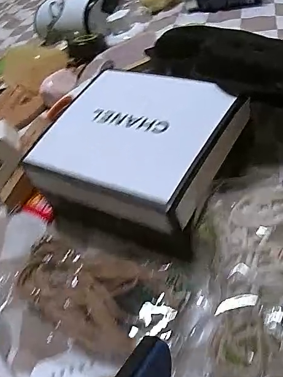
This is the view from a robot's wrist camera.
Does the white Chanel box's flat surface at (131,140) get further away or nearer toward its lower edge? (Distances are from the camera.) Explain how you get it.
Normal (right, down, forward): (-0.28, -0.61, -0.74)
Result: Nearer

